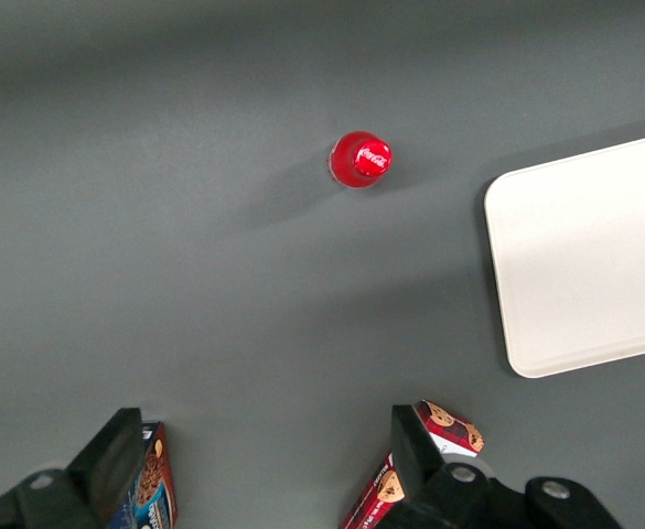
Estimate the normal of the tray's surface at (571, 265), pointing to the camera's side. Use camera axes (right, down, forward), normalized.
(0.10, 0.20, -0.97)
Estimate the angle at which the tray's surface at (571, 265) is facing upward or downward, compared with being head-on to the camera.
14 deg downward
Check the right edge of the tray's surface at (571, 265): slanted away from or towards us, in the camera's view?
away from us
